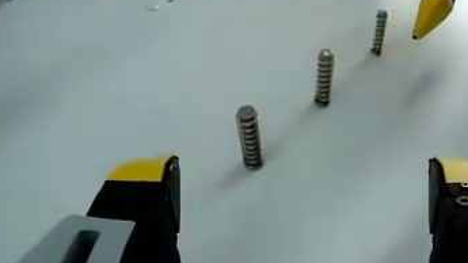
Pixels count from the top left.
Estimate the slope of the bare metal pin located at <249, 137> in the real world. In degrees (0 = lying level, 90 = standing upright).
89°

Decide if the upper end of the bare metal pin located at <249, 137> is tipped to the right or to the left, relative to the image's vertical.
Left

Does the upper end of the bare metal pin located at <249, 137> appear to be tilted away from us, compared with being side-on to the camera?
No

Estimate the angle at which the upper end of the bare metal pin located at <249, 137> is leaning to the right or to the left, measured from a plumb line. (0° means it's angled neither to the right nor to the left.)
0°

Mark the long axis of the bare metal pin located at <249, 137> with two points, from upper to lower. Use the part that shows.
<245, 105> and <254, 169>

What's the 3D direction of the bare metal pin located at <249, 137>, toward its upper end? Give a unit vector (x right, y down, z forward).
[-0.12, -0.68, -0.72]

